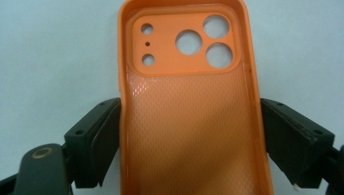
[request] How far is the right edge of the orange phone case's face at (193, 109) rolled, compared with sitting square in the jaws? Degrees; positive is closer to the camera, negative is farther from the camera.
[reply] 0
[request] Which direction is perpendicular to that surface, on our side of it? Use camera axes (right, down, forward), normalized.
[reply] (0.01, -0.16, -0.99)
